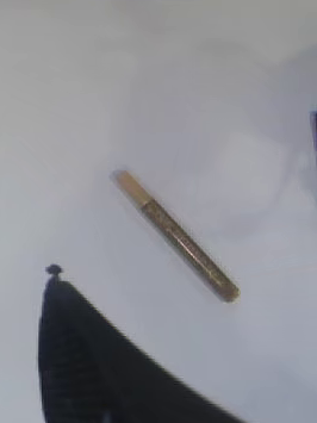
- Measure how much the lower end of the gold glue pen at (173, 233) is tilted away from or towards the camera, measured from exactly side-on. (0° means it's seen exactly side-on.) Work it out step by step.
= Ends: lower (234, 300); upper (118, 172)
Axis, upper to lower (right, down, forward): [0.64, 0.76, 0.05]
Result: 5 deg away from the camera
